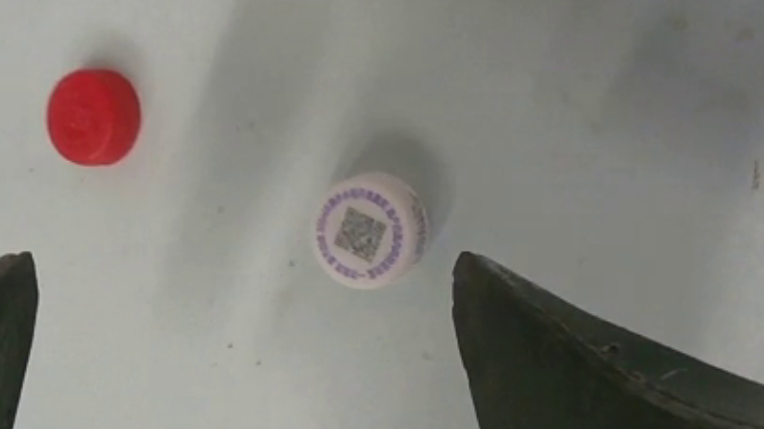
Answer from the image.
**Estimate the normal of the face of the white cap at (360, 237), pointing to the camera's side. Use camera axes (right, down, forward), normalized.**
[-0.36, 0.02, -0.93]

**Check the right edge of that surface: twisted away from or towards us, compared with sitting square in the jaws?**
towards

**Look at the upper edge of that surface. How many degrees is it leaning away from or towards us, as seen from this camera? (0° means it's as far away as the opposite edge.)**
towards by 3 deg

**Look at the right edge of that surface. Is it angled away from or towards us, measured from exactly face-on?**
towards

